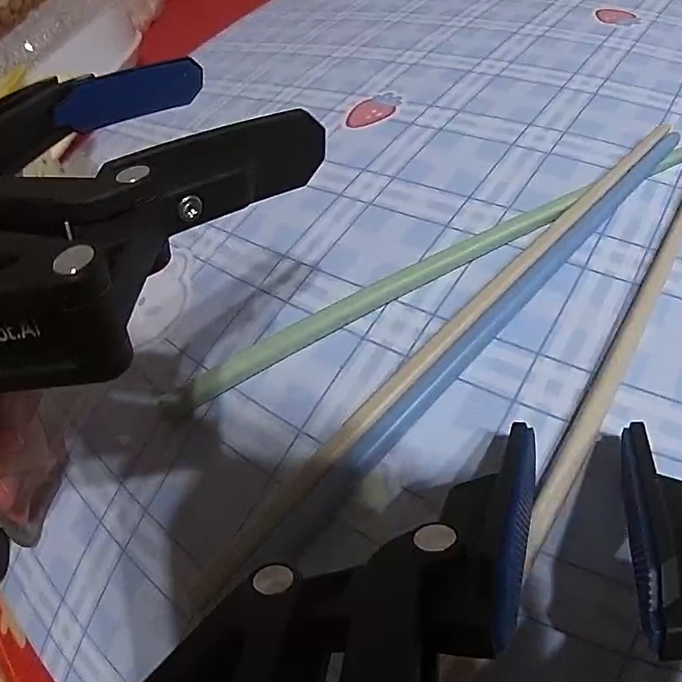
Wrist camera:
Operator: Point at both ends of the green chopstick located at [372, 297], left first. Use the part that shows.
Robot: [165, 410] and [589, 194]
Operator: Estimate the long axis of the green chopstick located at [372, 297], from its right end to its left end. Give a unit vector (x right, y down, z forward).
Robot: [-0.89, 0.45, 0.06]
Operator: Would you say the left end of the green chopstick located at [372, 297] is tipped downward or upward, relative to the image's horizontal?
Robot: down
